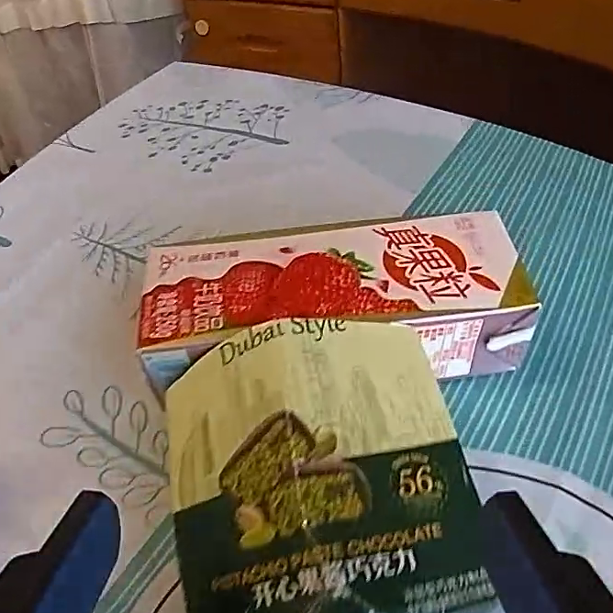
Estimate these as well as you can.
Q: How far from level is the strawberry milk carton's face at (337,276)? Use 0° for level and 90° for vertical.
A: 1°
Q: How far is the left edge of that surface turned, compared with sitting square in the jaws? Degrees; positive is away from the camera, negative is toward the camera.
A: 4
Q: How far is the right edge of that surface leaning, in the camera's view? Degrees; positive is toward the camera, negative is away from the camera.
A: 2
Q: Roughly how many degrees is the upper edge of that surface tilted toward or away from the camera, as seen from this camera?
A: 45° away from the camera
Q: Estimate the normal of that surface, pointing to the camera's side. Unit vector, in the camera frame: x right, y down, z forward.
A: (-0.06, -0.66, -0.75)
